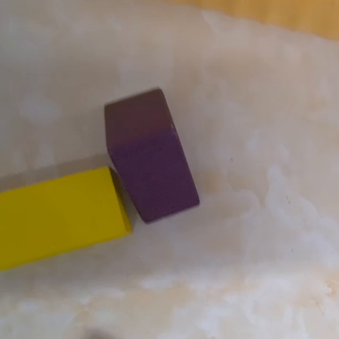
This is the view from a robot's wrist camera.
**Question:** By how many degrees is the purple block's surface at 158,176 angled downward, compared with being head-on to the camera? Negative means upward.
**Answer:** 32

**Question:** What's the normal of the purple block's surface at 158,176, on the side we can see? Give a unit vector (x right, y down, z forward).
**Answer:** [0.14, 0.52, -0.84]

